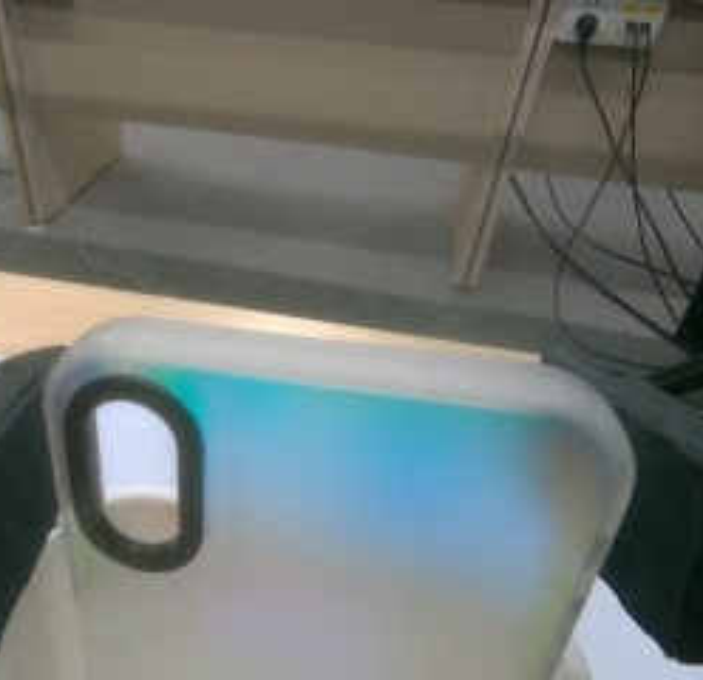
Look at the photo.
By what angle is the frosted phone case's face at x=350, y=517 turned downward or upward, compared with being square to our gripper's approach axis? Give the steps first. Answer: Normal (right, down, forward): [0.02, 0.40, -0.91]
Fingers: [-0.17, -0.31, 0.94]
Result: 6° down.
